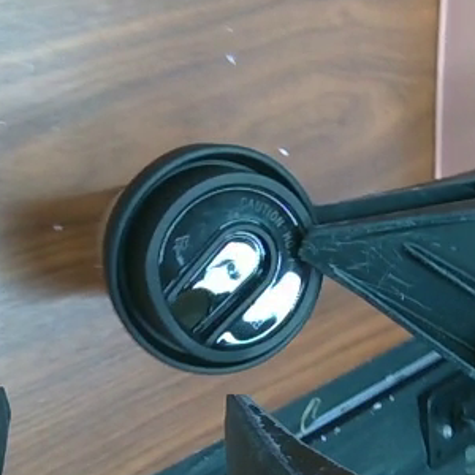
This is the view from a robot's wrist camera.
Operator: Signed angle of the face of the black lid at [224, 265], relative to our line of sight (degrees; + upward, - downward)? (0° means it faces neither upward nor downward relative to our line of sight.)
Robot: -12
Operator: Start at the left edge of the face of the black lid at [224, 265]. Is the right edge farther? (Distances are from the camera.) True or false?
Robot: True.
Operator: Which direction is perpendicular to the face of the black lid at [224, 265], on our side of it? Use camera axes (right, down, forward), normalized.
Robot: [0.45, 0.15, -0.88]
